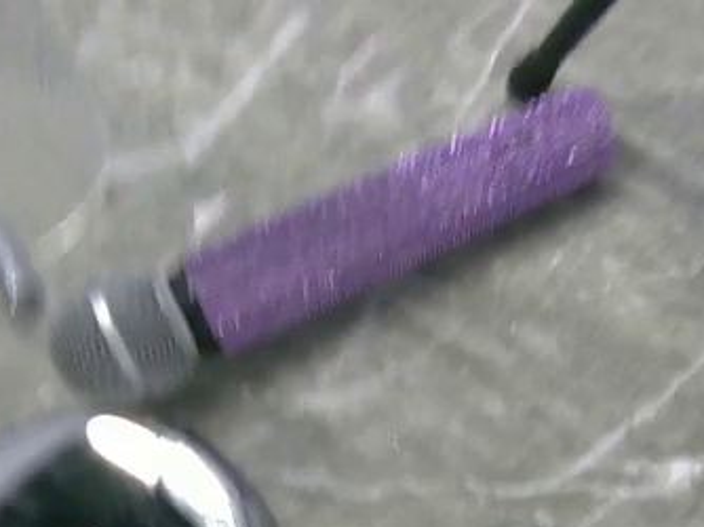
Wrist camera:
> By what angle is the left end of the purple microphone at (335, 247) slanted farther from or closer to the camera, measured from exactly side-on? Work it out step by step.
Ends: left (62, 376); right (611, 119)
Axis, right to left (right, down, forward): (-0.88, 0.42, -0.22)
Result: 13 degrees closer to the camera
